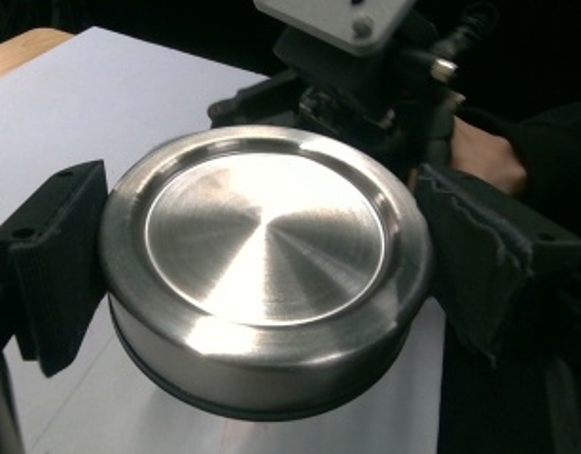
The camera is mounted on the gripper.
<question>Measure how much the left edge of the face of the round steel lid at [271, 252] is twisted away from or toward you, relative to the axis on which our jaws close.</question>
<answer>0 deg</answer>
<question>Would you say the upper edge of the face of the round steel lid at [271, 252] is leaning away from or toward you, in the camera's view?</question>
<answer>away</answer>
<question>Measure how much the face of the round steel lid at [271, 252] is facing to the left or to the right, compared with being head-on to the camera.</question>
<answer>right by 4 deg</answer>
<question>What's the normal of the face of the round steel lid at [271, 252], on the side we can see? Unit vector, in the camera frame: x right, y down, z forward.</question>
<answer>[0.09, -0.66, -0.75]</answer>
